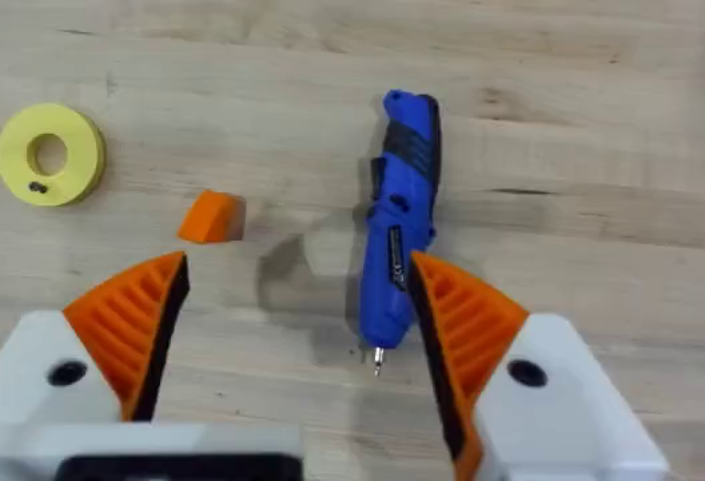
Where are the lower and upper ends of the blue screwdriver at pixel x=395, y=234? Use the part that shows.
x=371, y=373 and x=418, y=91
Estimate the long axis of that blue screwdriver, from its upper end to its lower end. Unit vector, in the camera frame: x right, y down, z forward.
x=-0.17, y=0.99, z=-0.04
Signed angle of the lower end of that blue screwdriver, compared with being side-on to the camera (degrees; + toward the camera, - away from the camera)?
4
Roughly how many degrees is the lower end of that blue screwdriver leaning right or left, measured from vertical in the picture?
Left by 9 degrees
